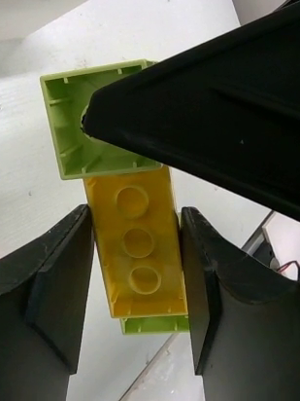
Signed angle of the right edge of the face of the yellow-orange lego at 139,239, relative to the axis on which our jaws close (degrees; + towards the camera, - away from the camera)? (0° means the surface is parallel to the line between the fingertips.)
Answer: 5
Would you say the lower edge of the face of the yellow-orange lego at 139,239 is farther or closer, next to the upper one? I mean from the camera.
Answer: farther
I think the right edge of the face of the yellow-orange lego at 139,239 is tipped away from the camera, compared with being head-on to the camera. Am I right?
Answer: nope
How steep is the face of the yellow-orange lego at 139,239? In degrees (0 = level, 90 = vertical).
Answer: 58 degrees
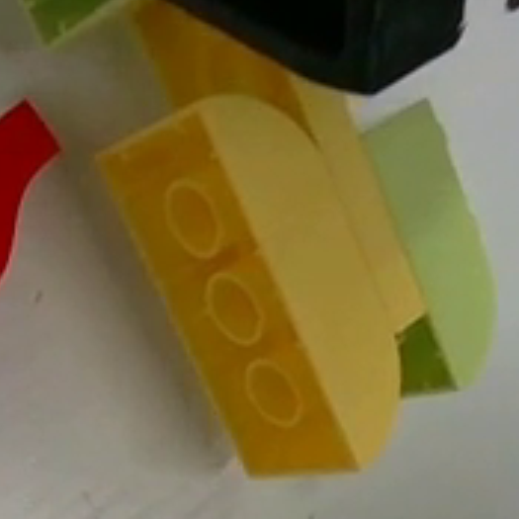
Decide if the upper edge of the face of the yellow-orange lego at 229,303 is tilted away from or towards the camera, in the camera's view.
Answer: towards the camera
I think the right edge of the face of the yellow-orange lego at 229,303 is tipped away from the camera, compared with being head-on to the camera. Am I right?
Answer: nope
